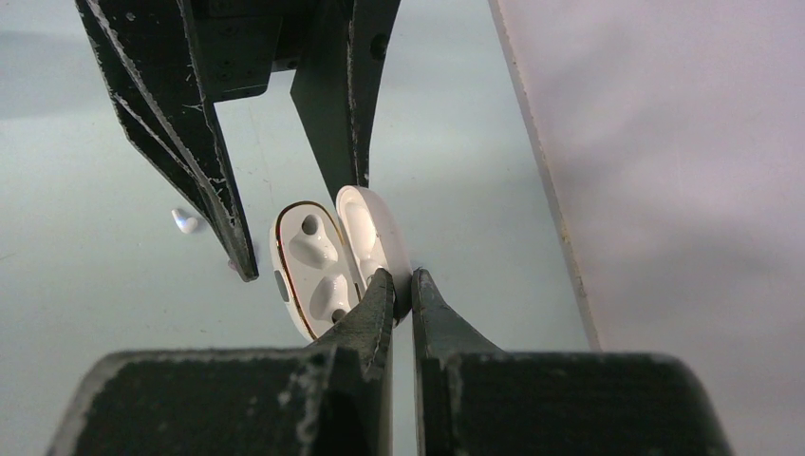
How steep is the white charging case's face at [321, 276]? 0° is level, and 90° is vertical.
5°
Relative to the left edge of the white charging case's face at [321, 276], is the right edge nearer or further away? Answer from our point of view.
further away
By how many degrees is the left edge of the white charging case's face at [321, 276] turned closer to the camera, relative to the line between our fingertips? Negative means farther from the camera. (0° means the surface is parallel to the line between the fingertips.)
24
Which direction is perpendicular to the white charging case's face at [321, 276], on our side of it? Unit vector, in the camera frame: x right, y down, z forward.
(0.40, -0.17, -0.90)
